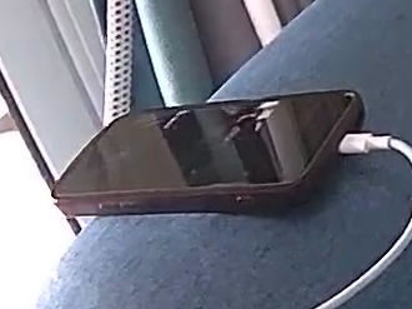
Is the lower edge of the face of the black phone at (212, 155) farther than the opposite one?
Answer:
no
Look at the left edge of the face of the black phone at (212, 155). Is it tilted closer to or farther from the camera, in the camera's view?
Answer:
farther from the camera
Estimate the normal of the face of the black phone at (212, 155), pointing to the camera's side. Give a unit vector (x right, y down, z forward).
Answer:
(-0.39, -0.80, -0.45)
